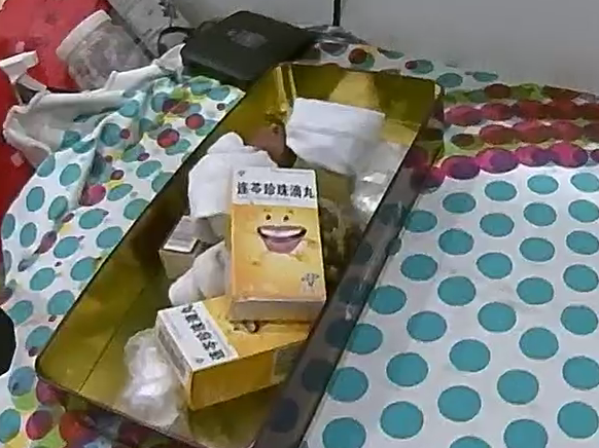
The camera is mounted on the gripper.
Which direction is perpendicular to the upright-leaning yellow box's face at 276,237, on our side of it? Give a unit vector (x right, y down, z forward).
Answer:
[0.21, -0.52, -0.82]
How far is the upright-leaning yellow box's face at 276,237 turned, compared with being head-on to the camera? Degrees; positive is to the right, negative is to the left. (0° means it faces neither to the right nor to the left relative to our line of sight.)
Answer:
12
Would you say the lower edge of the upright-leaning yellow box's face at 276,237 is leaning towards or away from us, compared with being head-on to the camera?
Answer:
towards
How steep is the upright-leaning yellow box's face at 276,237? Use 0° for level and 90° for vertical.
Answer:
26°
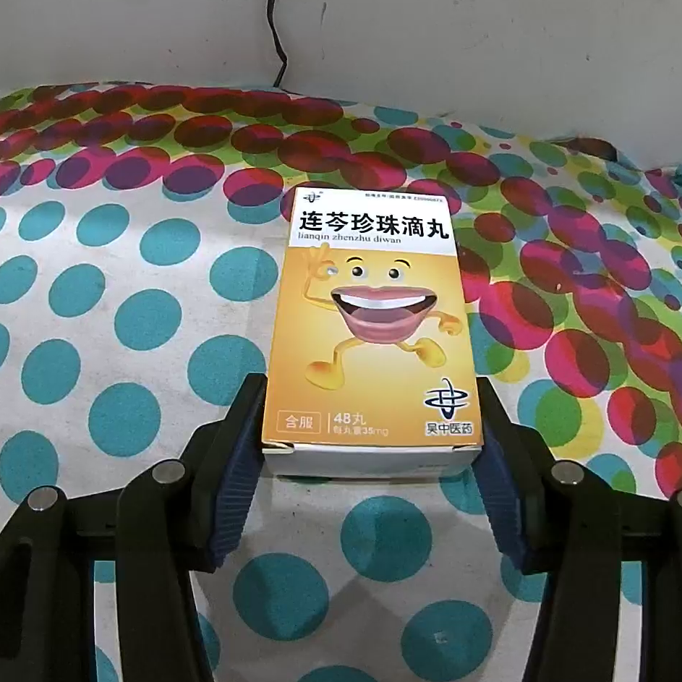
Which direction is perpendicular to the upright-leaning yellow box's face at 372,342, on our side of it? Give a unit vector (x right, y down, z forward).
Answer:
[0.04, -0.48, -0.88]
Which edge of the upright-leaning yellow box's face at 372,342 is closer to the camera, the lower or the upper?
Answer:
lower
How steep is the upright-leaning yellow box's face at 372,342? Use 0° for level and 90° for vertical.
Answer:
3°
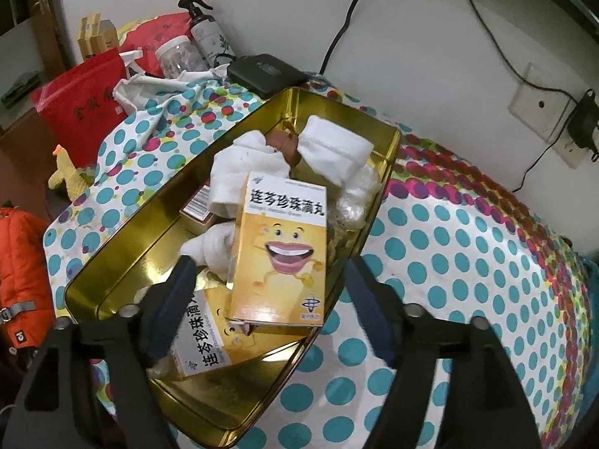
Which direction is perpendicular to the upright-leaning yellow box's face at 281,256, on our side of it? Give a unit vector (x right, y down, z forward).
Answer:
[0.42, -0.24, -0.87]
